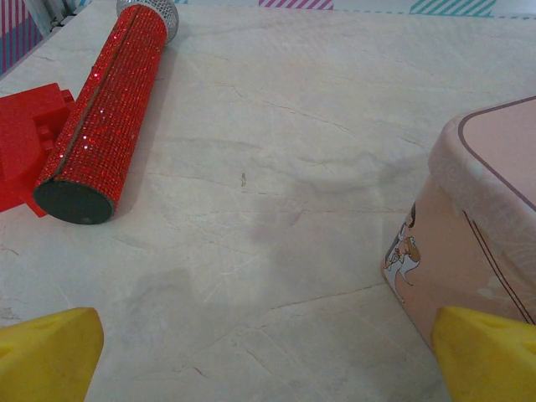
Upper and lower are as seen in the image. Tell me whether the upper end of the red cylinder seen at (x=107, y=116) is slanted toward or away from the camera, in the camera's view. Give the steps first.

Ends: upper (x=151, y=8); lower (x=66, y=221)
Axis, lower to upper (right, down, forward): x=-0.03, y=-0.80, z=0.60
Result: Away

